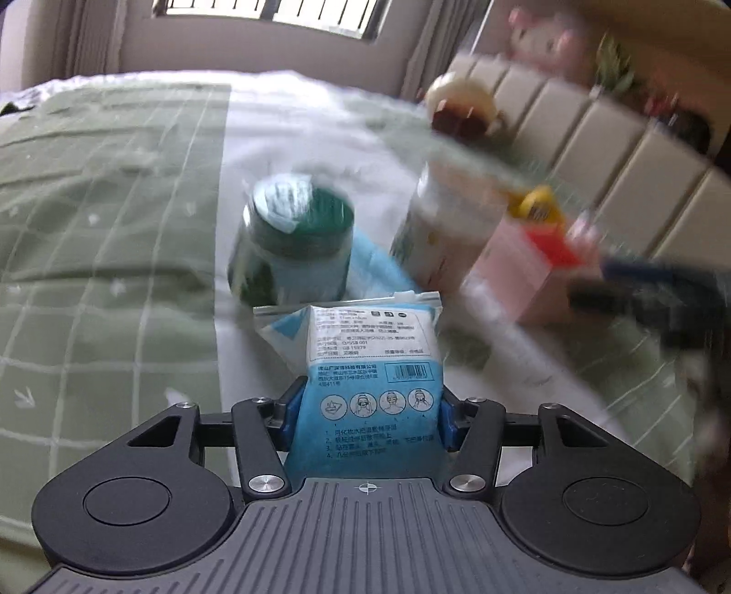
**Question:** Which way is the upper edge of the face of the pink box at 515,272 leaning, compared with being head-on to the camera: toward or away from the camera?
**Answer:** Away.

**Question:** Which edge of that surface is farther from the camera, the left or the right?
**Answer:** Left.

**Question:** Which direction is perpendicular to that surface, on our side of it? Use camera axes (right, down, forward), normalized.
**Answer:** (-0.91, -0.08, -0.41)

